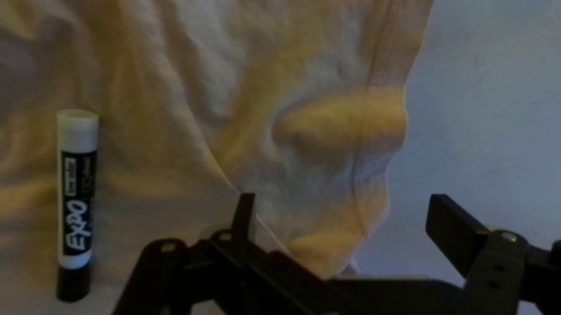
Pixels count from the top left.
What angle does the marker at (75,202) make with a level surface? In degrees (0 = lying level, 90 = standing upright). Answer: 2°
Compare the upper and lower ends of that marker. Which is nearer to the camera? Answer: Upper
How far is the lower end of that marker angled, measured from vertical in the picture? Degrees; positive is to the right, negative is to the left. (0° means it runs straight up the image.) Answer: -1
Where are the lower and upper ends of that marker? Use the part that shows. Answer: (73,301) and (77,109)
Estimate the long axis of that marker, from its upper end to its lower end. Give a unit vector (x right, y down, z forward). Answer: (-0.24, 0.91, 0.34)
